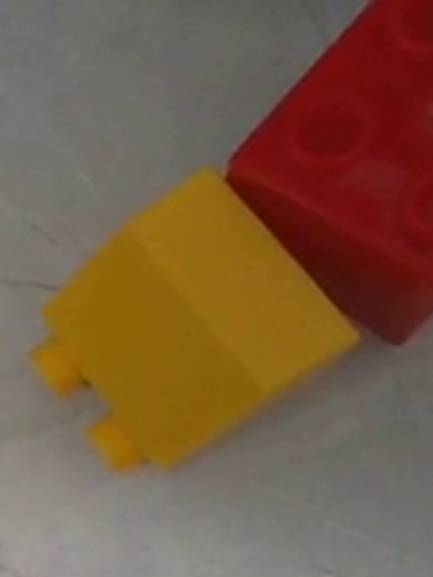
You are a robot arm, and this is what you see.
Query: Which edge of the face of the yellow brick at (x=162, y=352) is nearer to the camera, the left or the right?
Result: Right
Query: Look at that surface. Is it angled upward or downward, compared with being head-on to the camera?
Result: Down
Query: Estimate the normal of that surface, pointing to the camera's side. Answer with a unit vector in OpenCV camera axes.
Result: x=-0.57, y=0.27, z=-0.78
